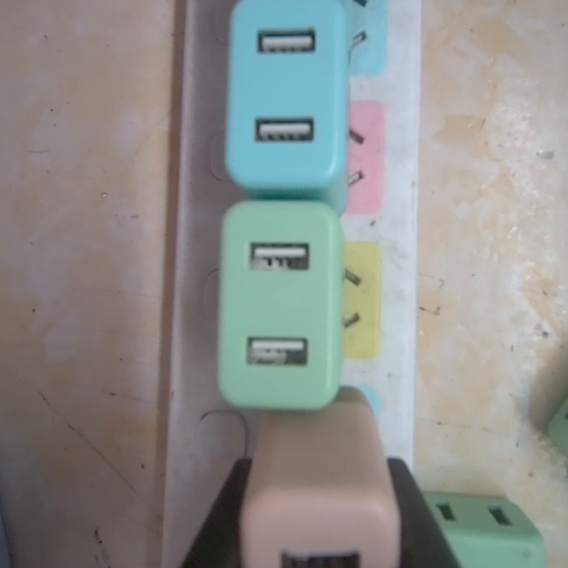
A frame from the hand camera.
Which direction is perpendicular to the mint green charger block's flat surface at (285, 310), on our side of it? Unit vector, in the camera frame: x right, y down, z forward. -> [-0.13, 0.01, -0.99]
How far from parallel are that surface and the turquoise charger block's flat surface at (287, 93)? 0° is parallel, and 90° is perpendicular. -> 1°
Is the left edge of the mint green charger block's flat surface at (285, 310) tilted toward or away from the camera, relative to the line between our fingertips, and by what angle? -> 3° away
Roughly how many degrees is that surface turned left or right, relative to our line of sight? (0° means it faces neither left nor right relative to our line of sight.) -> 7° left
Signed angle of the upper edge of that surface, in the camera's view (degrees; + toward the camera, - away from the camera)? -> 4
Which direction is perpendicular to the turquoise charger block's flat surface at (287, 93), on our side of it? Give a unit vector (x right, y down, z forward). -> [-0.12, 0.00, -0.99]
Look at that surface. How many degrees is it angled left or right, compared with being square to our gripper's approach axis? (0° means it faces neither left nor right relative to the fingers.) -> 3° left
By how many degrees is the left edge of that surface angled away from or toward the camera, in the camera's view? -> 7° away
